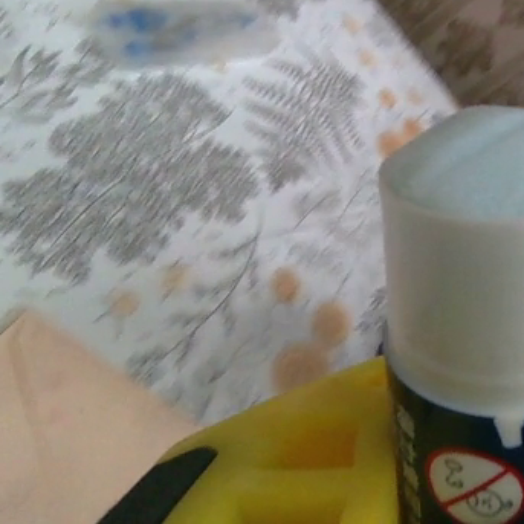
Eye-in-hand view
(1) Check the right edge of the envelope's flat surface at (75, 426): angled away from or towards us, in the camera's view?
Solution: away
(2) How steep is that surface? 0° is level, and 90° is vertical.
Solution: 1 degree
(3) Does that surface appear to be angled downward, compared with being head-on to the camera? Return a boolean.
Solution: false
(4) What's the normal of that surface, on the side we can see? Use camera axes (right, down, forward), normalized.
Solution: x=0.50, y=-0.38, z=-0.78
